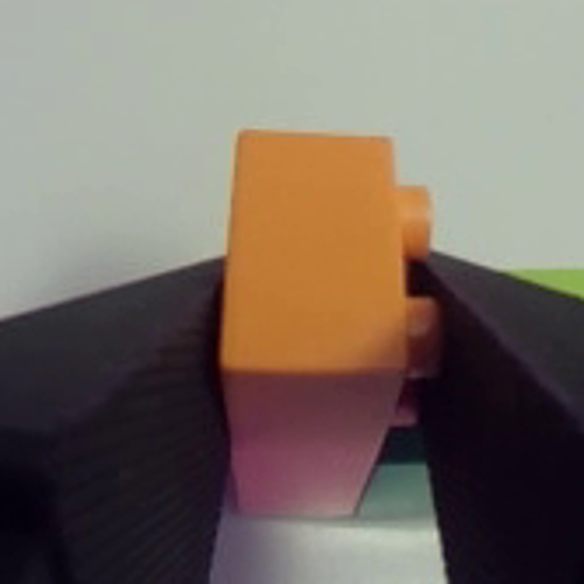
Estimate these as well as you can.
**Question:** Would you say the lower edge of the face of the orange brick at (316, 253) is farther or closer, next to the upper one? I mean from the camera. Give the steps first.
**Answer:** Normal (right, down, forward): [0.07, -0.39, -0.92]
Result: Closer.

